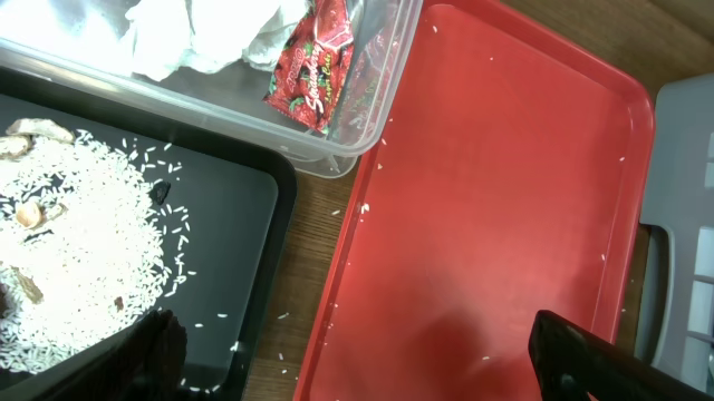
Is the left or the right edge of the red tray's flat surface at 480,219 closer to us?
the left edge
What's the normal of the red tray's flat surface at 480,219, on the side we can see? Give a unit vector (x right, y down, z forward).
x=0.29, y=-0.04, z=-0.96
